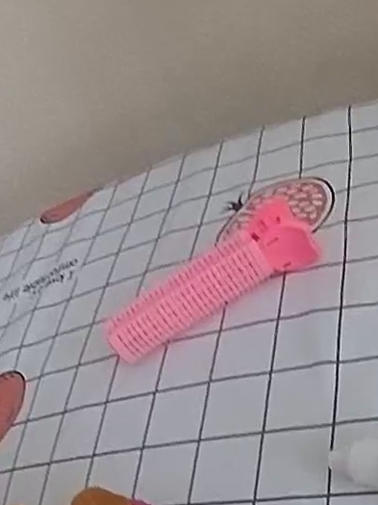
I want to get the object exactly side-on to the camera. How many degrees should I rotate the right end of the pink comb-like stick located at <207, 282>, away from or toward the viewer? Turn it 3° away from the viewer
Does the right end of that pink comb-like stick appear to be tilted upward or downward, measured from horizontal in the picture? Up
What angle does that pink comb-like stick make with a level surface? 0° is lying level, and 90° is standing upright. 1°
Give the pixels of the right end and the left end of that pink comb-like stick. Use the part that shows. <304, 221> and <113, 350>
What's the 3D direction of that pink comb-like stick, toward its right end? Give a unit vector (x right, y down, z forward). (0.82, -0.58, -0.05)
